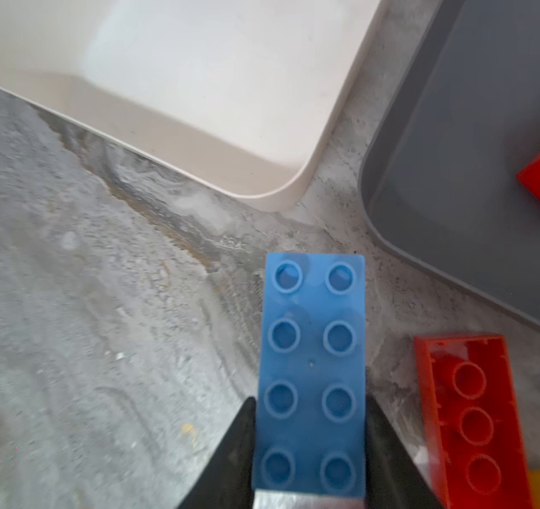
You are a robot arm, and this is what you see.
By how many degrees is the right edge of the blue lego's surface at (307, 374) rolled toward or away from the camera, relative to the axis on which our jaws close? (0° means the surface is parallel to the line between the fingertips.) Toward by 4 degrees
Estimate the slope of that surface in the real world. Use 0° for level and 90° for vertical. 3 degrees
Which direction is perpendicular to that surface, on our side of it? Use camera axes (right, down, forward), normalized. (-0.18, -0.17, -0.97)
